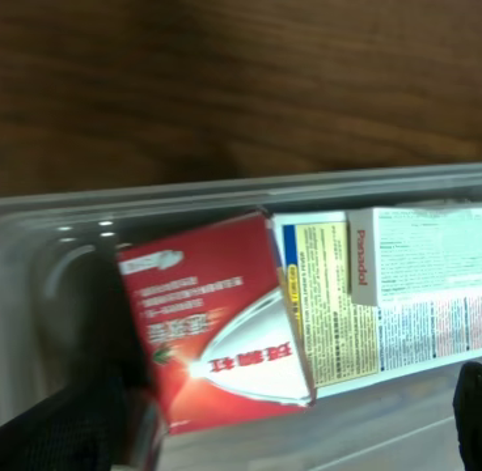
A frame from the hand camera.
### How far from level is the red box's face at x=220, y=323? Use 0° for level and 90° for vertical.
17°

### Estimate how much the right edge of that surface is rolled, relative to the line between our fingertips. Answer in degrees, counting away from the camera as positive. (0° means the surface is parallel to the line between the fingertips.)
6

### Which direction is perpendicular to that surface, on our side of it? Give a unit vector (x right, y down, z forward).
[0.02, 0.03, -1.00]

